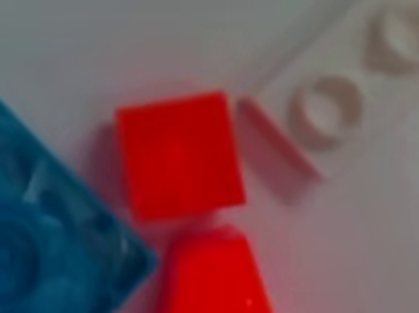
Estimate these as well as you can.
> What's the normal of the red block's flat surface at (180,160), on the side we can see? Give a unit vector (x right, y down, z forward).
x=0.09, y=0.13, z=-0.99
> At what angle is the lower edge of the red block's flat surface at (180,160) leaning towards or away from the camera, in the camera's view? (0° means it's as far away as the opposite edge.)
Away by 7°.
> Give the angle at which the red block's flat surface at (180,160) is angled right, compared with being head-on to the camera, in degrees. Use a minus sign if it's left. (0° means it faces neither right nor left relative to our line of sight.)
4
